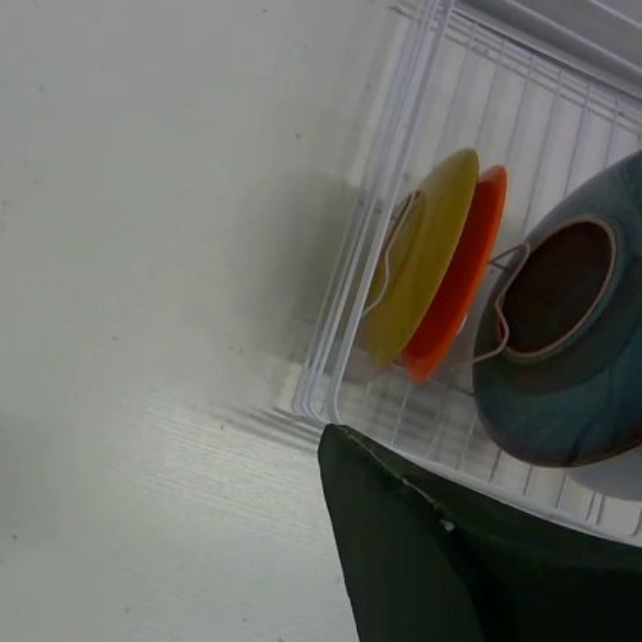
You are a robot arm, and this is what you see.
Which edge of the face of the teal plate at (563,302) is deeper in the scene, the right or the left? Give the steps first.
Normal (right, down, forward): [-0.88, -0.28, -0.39]
Result: left
